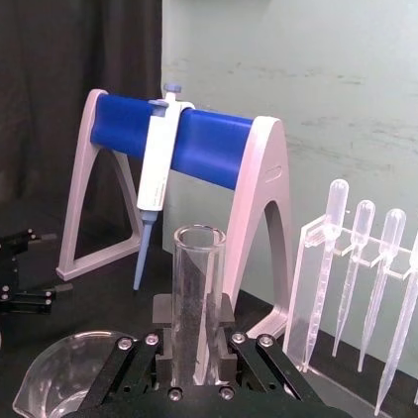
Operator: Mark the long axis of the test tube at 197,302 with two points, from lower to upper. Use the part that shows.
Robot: 193,387 and 200,225
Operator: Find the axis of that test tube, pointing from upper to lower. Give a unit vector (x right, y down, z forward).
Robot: [-0.05, 0.95, 0.30]
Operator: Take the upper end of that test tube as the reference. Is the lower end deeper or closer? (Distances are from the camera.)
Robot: deeper
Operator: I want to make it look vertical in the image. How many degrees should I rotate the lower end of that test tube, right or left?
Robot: turn it 3° right
